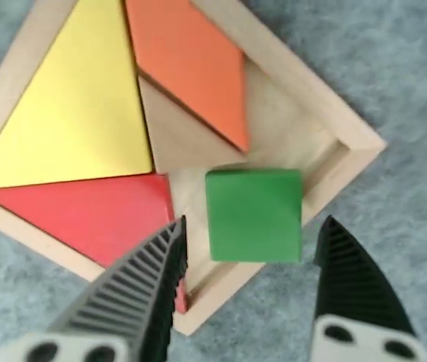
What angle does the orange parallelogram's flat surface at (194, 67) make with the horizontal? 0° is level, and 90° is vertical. 5 degrees.
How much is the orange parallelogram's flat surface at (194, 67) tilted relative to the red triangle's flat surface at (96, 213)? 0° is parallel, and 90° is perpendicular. 6 degrees.
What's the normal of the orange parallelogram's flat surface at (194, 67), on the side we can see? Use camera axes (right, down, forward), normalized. [0.01, 0.41, -0.91]
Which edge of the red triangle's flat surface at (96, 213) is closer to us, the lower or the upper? Upper.
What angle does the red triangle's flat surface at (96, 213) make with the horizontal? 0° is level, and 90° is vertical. 1 degree.
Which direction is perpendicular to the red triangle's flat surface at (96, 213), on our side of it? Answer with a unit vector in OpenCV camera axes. [-0.07, 0.45, -0.89]
